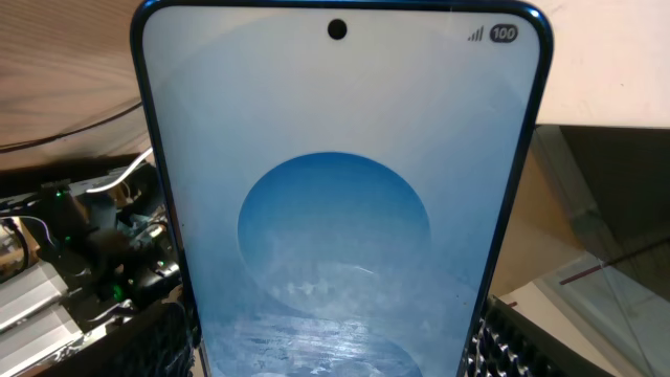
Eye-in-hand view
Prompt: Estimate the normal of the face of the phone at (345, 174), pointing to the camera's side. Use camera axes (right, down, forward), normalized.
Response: x=-0.04, y=0.42, z=-0.91

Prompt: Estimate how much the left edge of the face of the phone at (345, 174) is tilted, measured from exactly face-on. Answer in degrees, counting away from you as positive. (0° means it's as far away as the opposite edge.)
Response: 1

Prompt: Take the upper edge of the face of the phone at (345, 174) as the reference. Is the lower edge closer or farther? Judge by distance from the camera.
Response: Farther

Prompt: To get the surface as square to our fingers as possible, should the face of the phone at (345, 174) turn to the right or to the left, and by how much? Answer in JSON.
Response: {"turn": "right", "degrees": 2}

